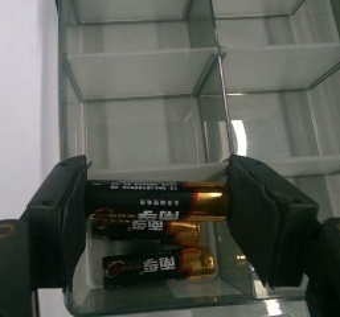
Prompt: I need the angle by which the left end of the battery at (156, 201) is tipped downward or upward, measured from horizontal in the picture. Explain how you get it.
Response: Ends: left (85, 200); right (229, 202)
Result: 1 degree up

